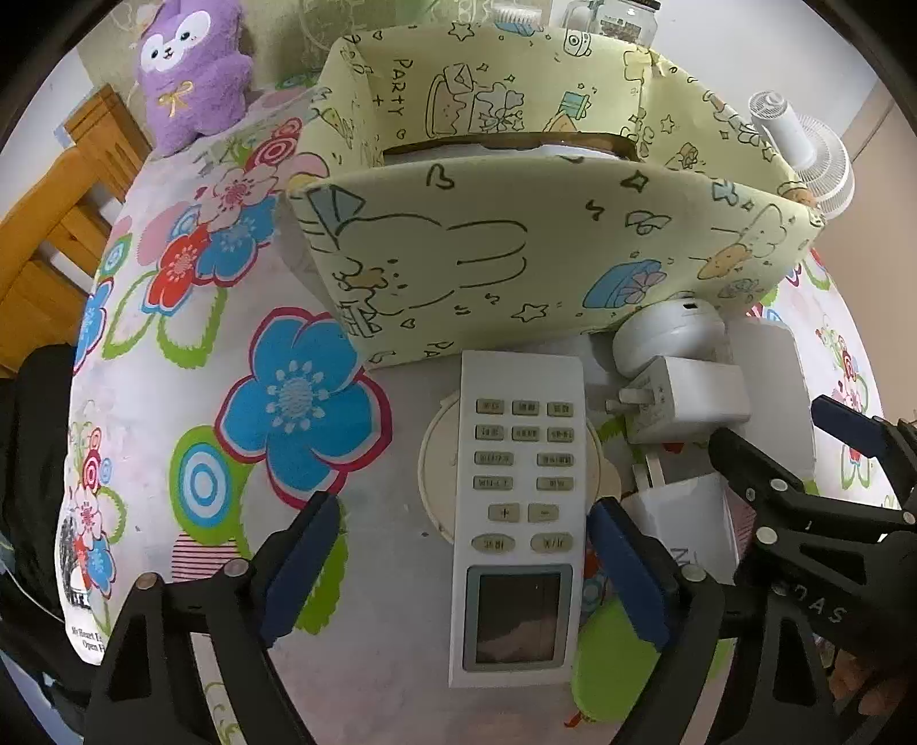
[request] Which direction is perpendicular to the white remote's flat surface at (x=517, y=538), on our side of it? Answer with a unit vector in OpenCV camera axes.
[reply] x=0.01, y=-0.34, z=-0.94
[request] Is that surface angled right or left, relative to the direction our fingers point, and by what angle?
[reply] 0 degrees
